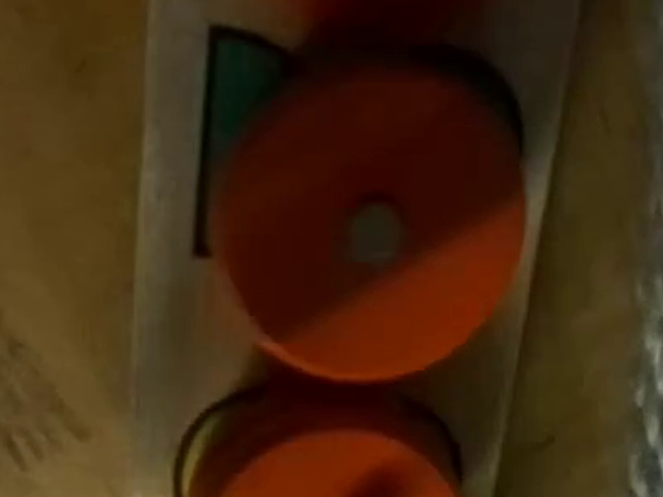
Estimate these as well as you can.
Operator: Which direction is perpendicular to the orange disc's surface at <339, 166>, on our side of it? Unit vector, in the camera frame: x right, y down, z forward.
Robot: [0.15, 0.14, -0.98]
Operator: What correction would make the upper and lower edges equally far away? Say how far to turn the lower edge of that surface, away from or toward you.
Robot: turn it toward me by 5°
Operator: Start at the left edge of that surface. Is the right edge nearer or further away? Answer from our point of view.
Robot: further away
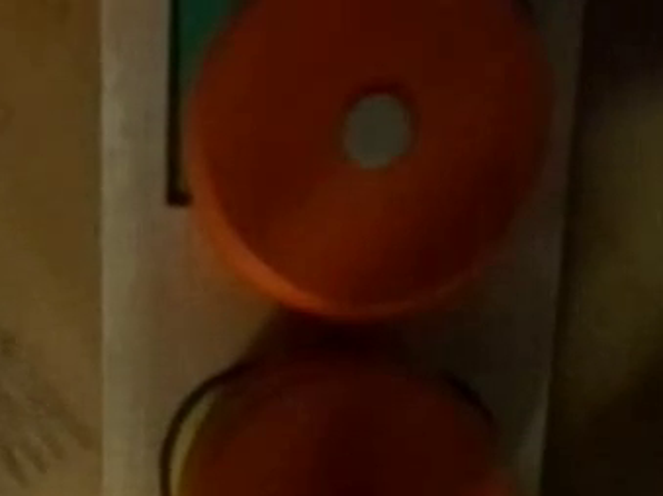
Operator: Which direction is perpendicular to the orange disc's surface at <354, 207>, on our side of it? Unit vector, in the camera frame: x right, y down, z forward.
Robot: [0.05, 0.04, -1.00]
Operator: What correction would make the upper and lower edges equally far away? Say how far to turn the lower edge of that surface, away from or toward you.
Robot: turn it toward me by 1°
